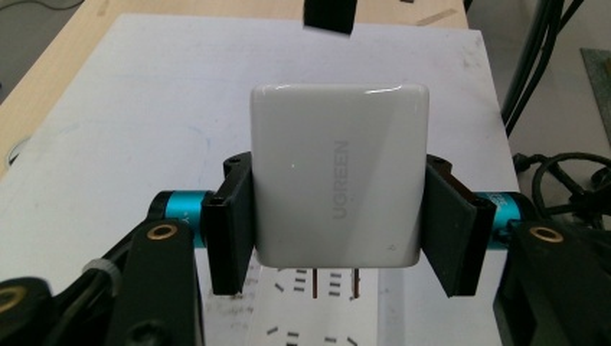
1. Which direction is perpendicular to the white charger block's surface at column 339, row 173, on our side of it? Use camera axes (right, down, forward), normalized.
(0.01, 0.19, -0.98)
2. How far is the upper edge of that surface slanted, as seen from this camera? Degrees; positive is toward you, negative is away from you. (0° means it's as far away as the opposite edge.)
11
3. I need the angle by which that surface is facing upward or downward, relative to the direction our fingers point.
7° up.
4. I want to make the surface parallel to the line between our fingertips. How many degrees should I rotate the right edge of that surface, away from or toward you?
0°.
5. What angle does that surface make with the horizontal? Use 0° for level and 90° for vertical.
41°.
